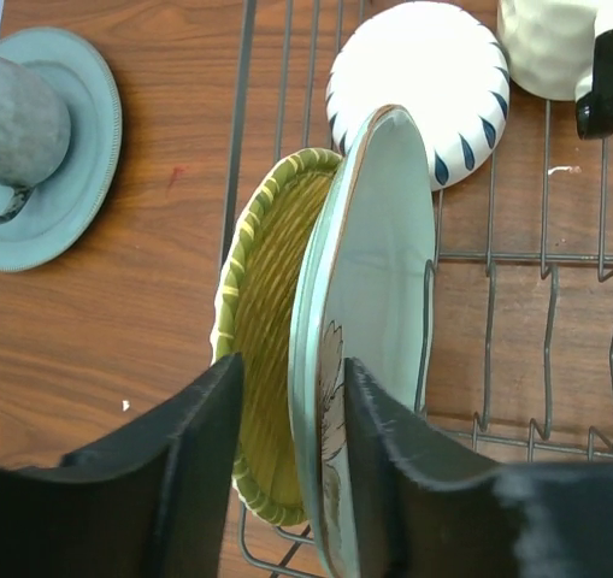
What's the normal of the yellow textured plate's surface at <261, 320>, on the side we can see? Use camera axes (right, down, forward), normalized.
[0.89, 0.04, -0.46]

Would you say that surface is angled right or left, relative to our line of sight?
Right

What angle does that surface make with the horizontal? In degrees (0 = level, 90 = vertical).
82°

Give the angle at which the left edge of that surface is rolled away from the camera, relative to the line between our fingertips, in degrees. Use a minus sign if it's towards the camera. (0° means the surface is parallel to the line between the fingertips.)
-63

